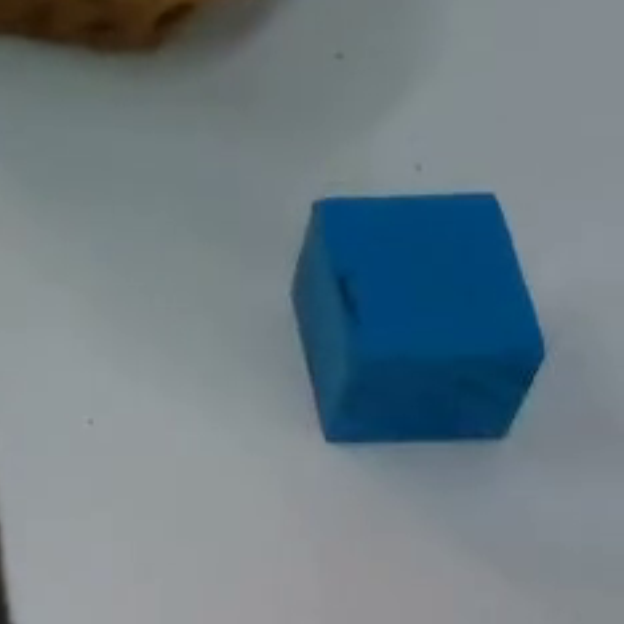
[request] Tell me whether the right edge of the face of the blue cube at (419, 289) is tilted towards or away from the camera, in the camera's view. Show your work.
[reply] Normal (right, down, forward): [0.16, -0.51, -0.84]
Result: away
